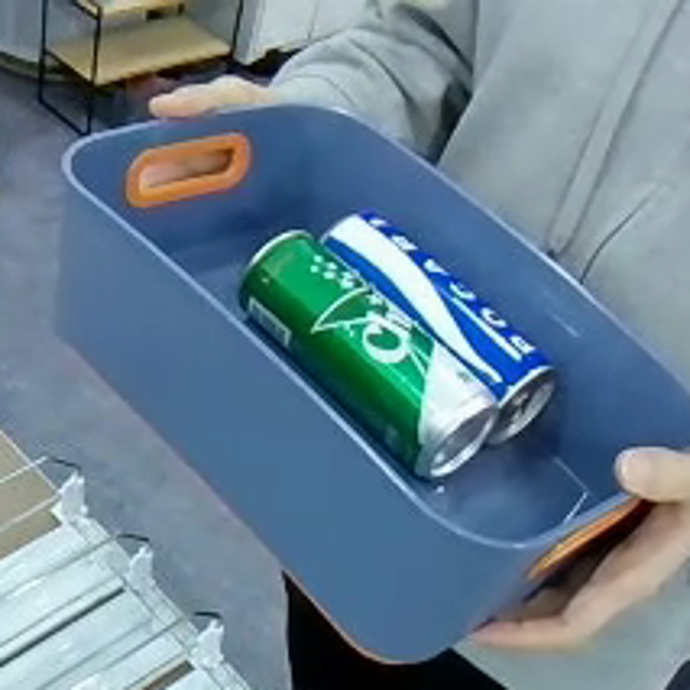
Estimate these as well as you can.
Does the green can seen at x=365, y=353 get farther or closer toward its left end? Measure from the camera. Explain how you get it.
Ends: left x=257, y=254; right x=470, y=456
Axis, right to left (right, down, forward): [-0.66, -0.64, 0.40]
Result: farther
